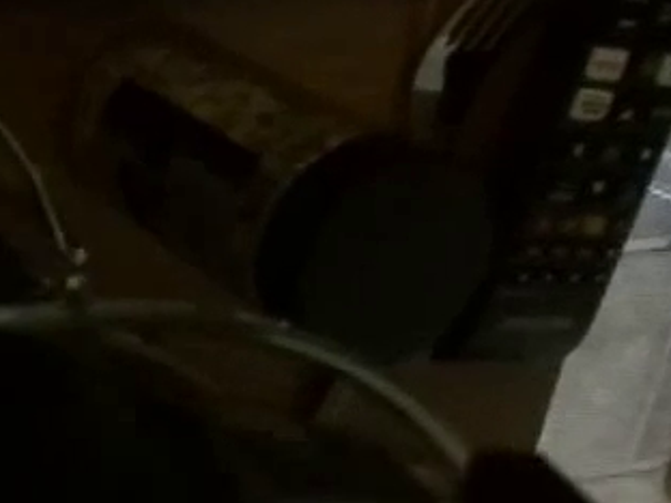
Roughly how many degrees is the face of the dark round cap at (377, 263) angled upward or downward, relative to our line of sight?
21° down.
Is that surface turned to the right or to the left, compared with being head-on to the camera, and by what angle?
34° right.
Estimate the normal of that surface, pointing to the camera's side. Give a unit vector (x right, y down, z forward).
[0.52, 0.30, -0.80]
